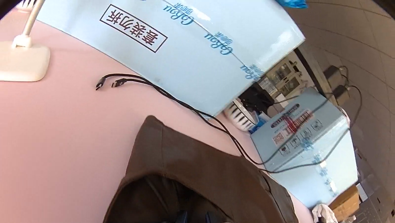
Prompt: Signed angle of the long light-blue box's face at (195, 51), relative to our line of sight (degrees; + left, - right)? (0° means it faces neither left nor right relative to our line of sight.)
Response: -2

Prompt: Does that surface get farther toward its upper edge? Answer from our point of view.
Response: no

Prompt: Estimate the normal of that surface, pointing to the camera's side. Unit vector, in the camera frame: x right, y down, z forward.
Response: [0.05, 0.45, -0.89]

